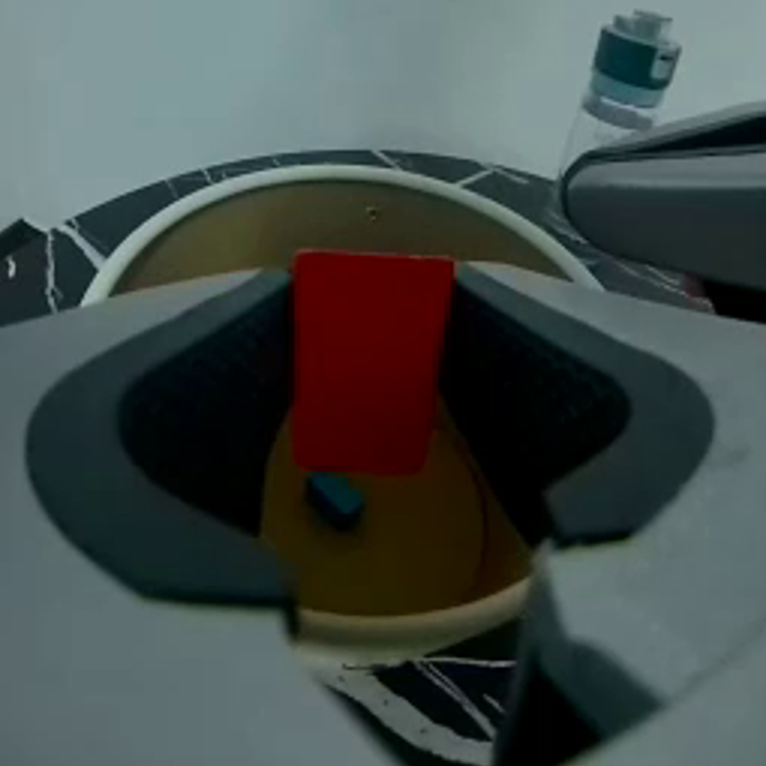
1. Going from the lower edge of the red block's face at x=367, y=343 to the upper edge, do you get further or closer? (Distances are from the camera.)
closer
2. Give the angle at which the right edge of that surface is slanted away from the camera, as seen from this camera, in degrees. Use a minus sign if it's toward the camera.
-3
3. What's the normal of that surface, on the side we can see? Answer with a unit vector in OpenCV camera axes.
(-0.01, 0.57, -0.82)
